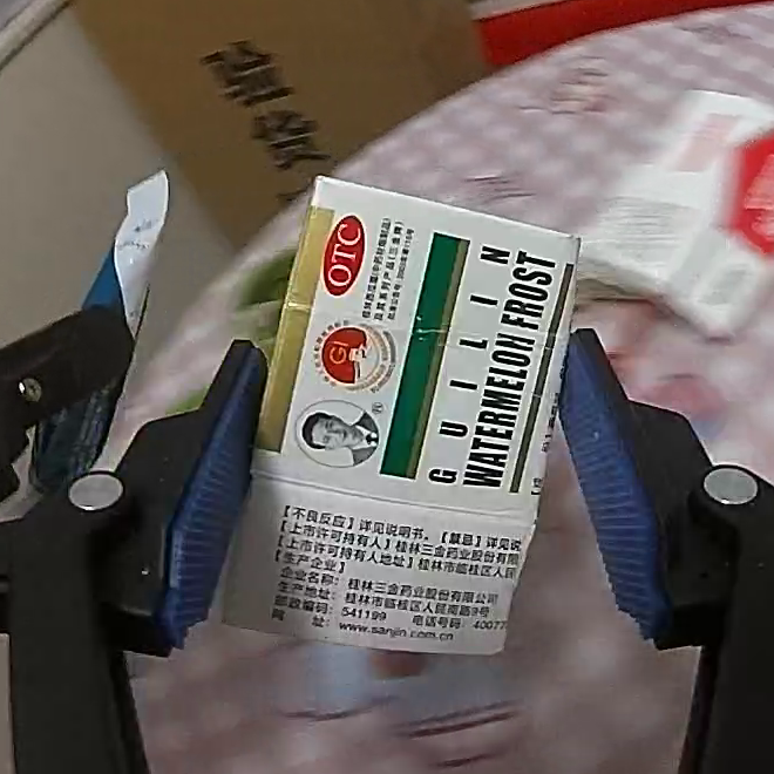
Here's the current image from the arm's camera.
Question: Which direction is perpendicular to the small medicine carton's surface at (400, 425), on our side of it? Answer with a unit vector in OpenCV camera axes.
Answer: (0.12, 0.10, -0.99)

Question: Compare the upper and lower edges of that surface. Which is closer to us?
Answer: upper

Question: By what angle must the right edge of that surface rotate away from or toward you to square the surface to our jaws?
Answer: turn it 9 degrees toward me

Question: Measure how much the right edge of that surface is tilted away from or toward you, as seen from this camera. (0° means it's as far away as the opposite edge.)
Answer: 8 degrees away

